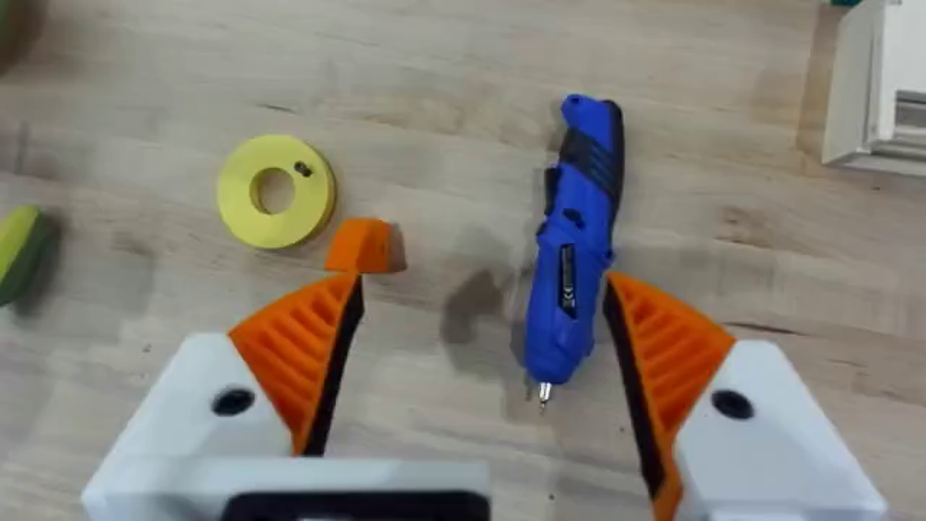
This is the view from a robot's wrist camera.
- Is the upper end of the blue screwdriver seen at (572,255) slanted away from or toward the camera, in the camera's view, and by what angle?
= away by 8°
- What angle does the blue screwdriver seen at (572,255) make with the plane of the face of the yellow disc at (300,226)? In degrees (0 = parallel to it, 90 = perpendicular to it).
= 3°
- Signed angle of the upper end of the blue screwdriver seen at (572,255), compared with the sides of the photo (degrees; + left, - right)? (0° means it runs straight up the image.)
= -9
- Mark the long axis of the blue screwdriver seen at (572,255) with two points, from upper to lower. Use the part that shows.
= (598,96) and (546,412)
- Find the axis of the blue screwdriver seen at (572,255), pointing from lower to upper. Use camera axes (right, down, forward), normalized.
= [0.18, -0.98, 0.08]
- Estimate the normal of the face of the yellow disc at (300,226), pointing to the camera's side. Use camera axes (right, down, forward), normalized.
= [-0.11, -0.05, -0.99]
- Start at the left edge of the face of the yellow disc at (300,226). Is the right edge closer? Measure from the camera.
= yes
